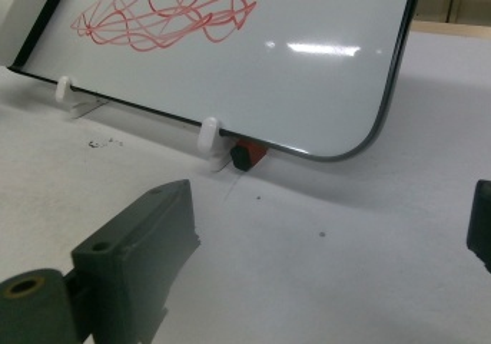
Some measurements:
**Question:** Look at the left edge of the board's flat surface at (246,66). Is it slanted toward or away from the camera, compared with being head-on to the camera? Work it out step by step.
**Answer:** Normal (right, down, forward): x=-0.57, y=-0.02, z=-0.82
Result: away from the camera

